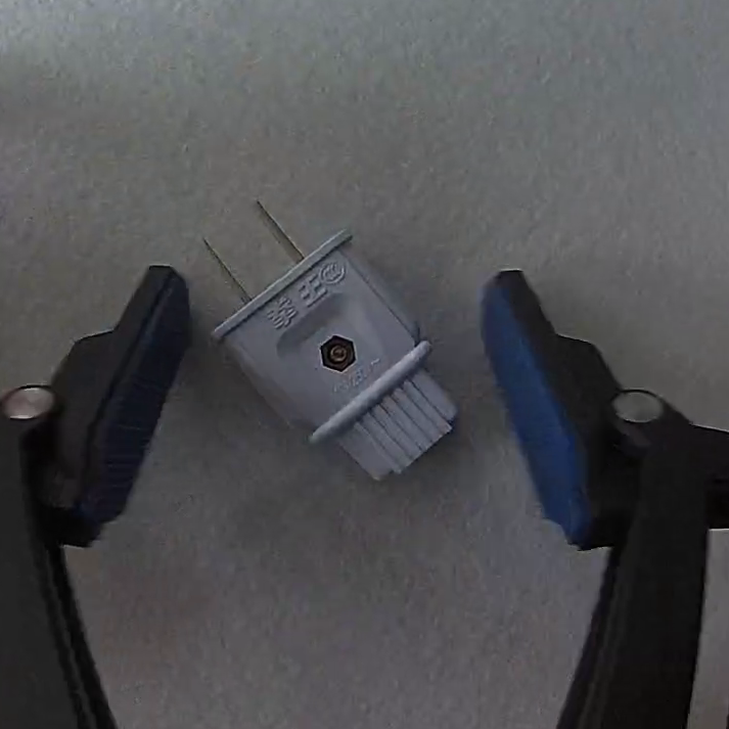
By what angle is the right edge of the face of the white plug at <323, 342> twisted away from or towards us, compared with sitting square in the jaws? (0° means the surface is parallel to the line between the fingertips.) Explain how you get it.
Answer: Normal (right, down, forward): x=-0.03, y=0.15, z=-0.99
Line between the fingertips: x=1.00, y=-0.01, z=0.05
Result: 4 degrees towards
